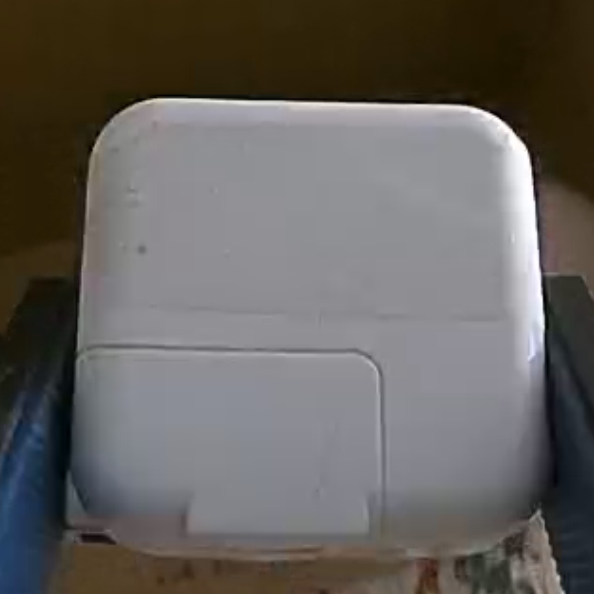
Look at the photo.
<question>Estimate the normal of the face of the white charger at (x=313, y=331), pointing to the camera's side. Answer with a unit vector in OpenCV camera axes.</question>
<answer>x=0.11, y=-0.19, z=-0.98</answer>
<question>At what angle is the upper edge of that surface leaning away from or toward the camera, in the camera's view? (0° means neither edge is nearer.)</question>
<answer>away from the camera by 9 degrees</answer>
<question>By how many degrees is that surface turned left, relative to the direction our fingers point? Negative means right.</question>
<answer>-7</answer>
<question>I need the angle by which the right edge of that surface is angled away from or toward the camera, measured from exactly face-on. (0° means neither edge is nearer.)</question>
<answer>away from the camera by 7 degrees</answer>
